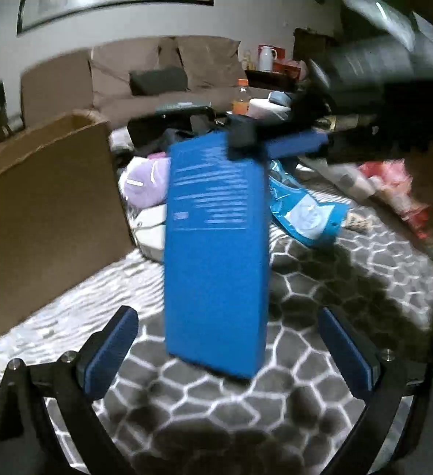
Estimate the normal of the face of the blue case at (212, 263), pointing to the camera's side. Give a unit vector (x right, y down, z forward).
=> (-0.48, -0.05, -0.88)
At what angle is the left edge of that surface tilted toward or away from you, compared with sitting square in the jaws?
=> 26 deg away
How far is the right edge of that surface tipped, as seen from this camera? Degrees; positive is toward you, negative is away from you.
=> 30
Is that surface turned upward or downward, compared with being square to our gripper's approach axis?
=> up
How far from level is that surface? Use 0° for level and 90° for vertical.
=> 50 deg
